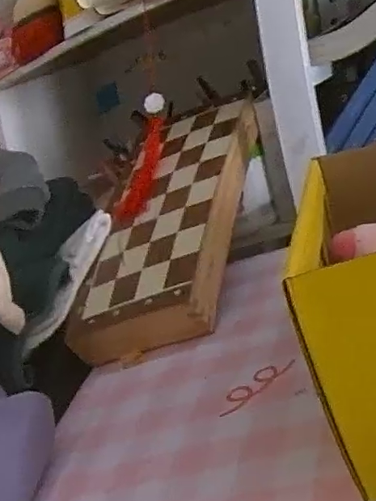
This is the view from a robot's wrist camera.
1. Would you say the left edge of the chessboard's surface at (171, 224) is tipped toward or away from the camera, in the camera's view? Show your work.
Normal (right, down, forward): (-0.48, -0.65, -0.59)
Result: Away
